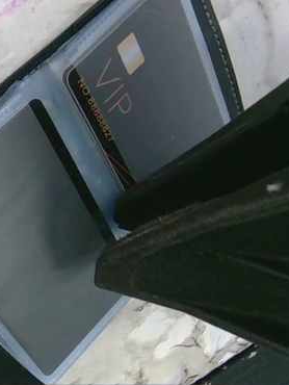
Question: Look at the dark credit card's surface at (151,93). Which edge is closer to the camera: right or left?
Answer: left

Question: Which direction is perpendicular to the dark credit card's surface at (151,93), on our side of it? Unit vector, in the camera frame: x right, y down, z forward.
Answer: (0.72, 0.14, -0.68)

